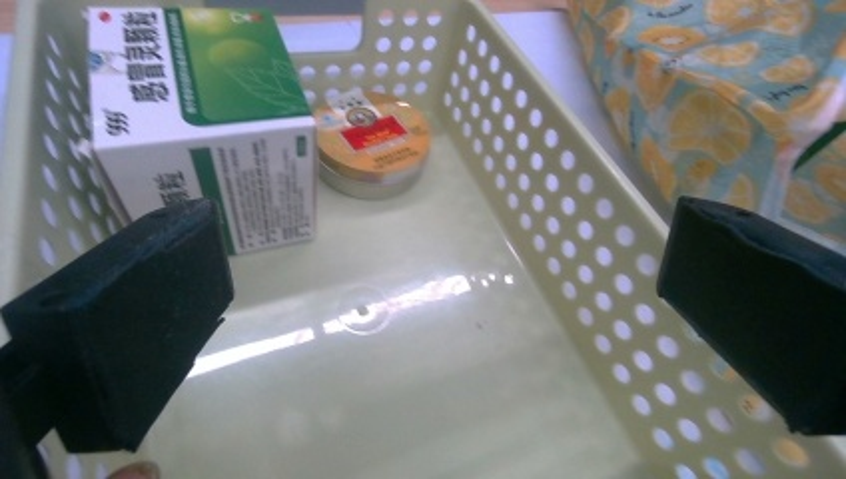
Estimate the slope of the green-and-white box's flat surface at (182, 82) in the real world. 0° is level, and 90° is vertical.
1°
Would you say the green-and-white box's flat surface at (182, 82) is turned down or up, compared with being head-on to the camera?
up
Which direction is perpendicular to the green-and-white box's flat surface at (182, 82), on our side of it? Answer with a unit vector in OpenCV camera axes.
(0.22, -0.57, -0.79)
